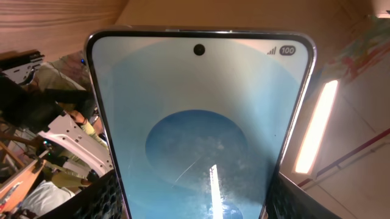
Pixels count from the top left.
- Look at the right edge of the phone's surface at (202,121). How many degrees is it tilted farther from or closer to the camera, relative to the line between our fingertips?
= Closer by 1°.
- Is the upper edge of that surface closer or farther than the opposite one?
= Closer.
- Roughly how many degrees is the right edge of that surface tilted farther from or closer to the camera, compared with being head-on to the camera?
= 0°.
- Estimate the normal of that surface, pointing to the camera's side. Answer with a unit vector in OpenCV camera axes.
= [-0.02, 0.41, -0.91]
